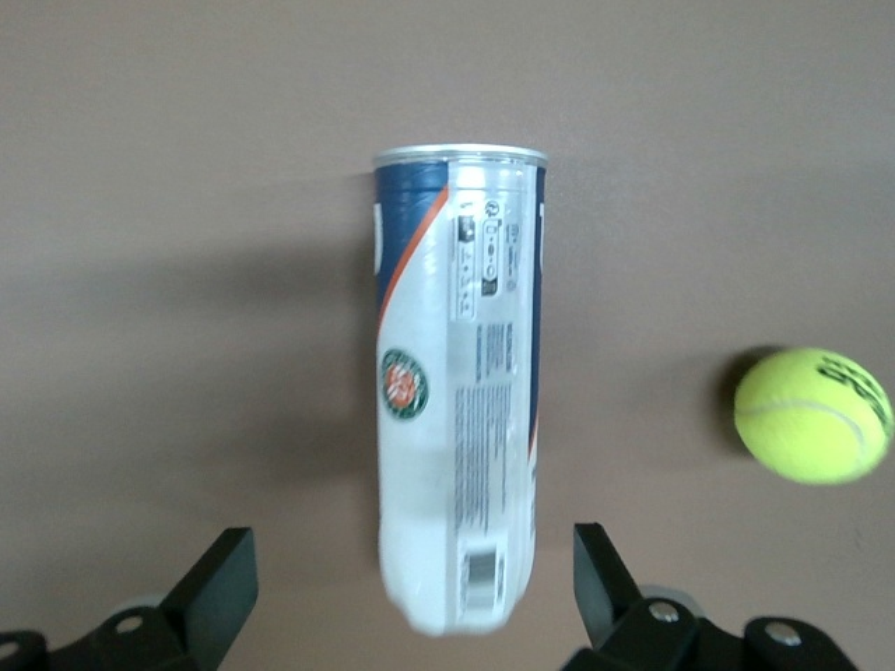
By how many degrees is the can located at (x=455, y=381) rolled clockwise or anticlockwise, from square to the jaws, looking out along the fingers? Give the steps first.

Ends: lower (x=458, y=635); upper (x=453, y=144)
Axis, upper to lower (right, down, forward): (0.01, 0.99, 0.16)
Fingers: (0.00, -0.11, 0.99)
Result: 0°

